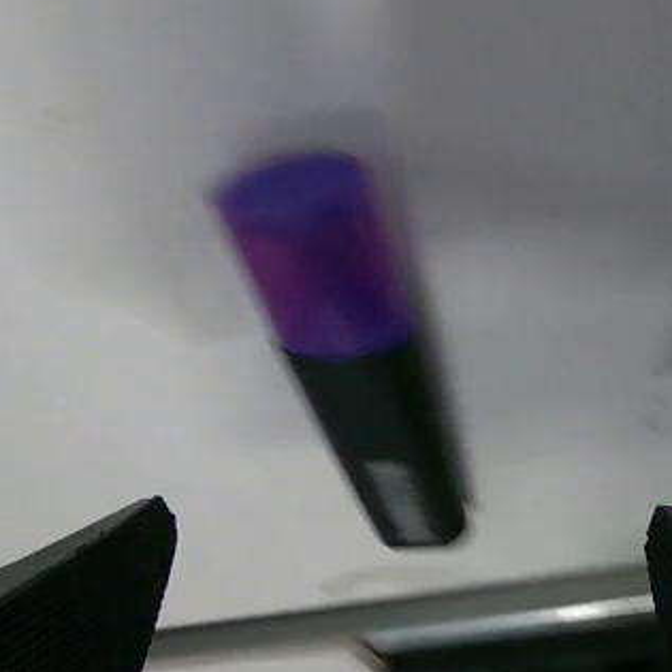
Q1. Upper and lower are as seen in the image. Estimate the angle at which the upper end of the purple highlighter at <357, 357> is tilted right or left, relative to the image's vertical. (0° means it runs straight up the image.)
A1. 21° left.

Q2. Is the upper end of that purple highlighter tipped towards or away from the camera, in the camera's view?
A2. Towards.

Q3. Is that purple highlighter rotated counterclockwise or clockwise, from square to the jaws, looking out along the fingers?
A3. Counterclockwise.

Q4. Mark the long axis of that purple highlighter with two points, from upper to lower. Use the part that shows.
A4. <281, 157> and <430, 549>

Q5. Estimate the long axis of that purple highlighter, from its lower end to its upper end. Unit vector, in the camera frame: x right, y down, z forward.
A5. x=-0.27, y=-0.69, z=-0.67

